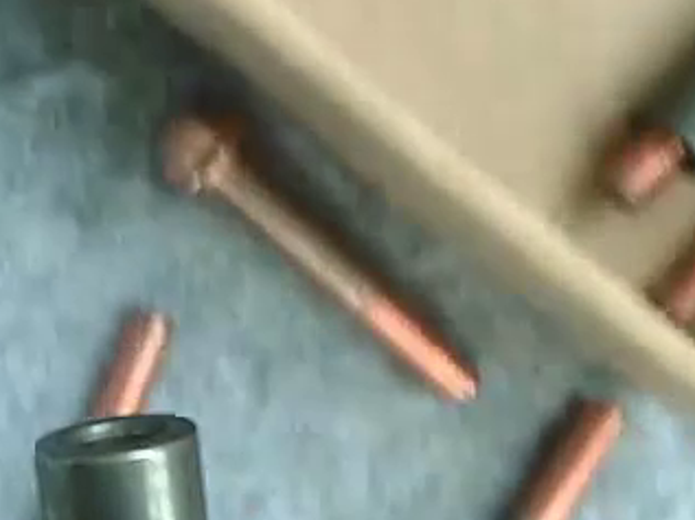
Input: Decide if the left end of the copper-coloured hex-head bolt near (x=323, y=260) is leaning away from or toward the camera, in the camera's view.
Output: Toward the camera.
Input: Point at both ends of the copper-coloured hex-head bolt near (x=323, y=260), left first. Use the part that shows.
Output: (x=171, y=123) and (x=472, y=396)
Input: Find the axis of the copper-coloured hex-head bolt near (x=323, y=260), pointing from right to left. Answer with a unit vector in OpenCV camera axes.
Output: x=-0.71, y=-0.65, z=-0.28
